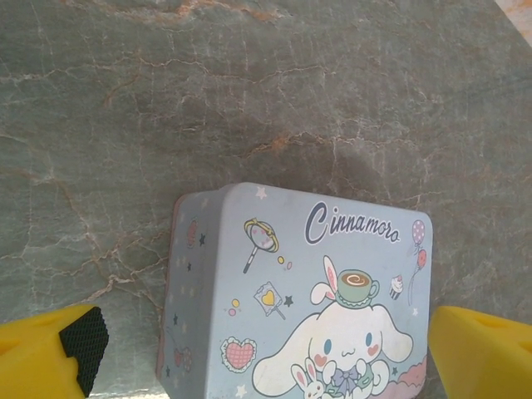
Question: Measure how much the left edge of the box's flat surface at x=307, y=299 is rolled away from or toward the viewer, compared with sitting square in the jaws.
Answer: toward the viewer by 35°

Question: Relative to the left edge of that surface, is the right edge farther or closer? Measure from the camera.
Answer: farther

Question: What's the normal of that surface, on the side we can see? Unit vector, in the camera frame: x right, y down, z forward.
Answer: x=0.56, y=-0.02, z=-0.83

